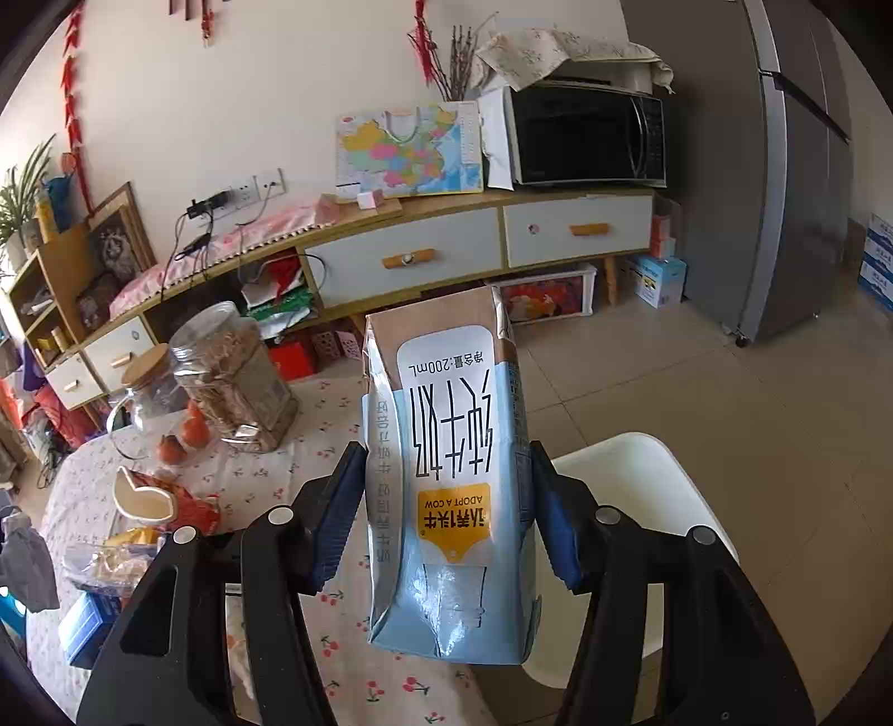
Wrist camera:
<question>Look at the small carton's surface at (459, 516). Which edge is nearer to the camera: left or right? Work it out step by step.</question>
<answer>Normal (right, down, forward): [-0.39, -0.39, -0.83]
Result: right</answer>
